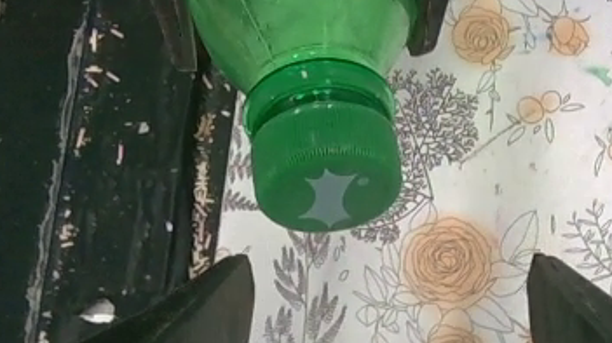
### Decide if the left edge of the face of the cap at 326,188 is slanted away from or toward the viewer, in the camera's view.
Toward

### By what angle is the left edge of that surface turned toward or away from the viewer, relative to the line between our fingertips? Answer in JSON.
{"direction": "toward", "degrees": 11}

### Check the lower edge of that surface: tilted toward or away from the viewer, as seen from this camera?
Away

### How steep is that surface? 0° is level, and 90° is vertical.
60°

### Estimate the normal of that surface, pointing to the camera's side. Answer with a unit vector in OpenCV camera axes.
[0.09, 0.69, -0.71]

